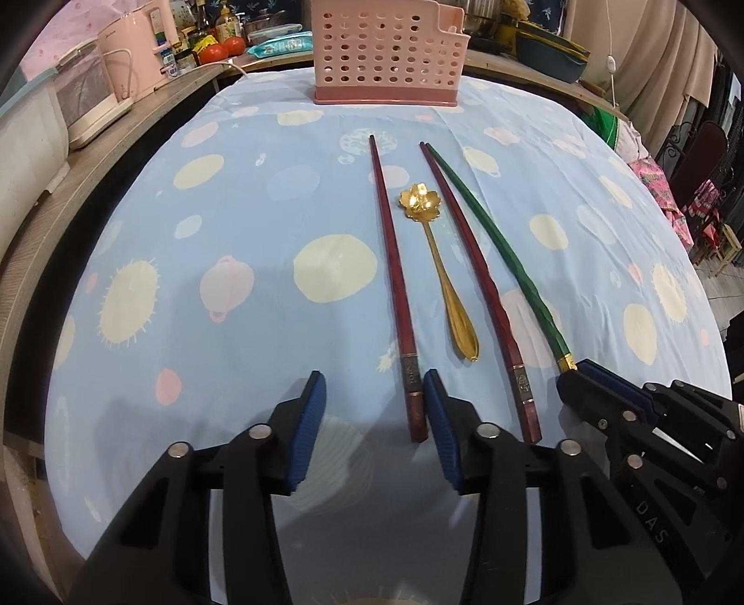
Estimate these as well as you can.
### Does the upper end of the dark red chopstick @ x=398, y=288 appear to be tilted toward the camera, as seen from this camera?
nope

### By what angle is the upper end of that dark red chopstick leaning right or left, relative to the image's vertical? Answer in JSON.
{"direction": "left", "degrees": 9}

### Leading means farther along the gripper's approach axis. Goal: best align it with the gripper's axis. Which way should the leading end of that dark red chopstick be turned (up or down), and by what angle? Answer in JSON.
{"turn": "down", "degrees": 45}

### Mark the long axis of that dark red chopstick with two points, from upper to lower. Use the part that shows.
x=371, y=135 and x=420, y=442

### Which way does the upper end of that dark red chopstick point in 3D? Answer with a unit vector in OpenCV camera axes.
[-0.09, -0.87, 0.49]

